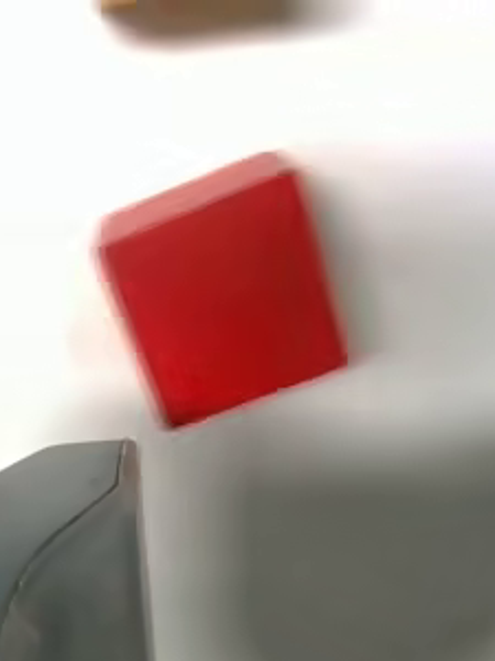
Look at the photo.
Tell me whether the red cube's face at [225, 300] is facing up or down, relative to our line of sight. Down
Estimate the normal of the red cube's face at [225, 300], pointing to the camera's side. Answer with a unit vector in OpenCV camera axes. x=0.15, y=0.23, z=-0.96
